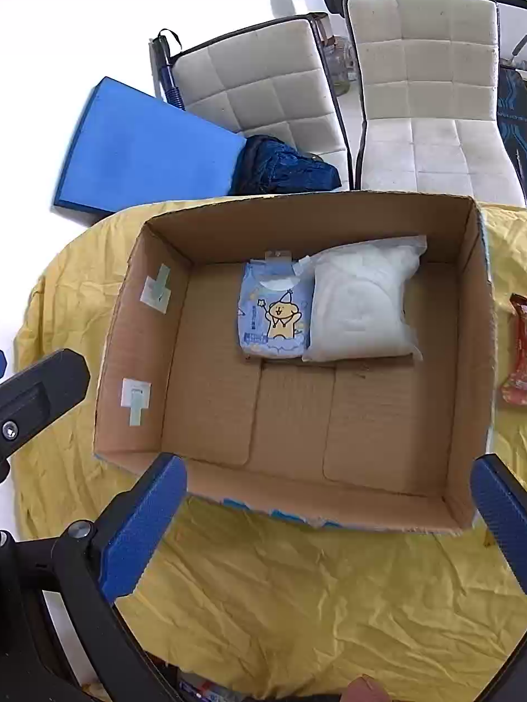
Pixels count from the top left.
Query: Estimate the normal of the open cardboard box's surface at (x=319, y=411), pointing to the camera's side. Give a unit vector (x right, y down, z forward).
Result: (-0.38, -0.22, -0.90)
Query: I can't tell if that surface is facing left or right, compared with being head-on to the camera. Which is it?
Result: Left
